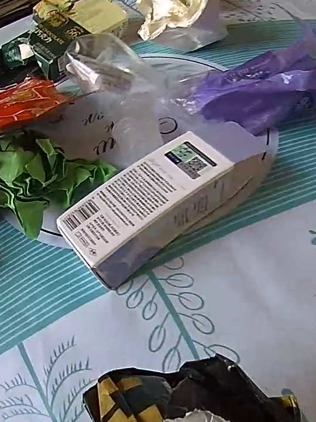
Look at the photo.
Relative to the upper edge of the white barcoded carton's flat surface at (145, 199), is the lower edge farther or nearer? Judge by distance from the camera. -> nearer
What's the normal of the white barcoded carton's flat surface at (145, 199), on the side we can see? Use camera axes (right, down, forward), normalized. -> [-0.07, -0.55, -0.83]
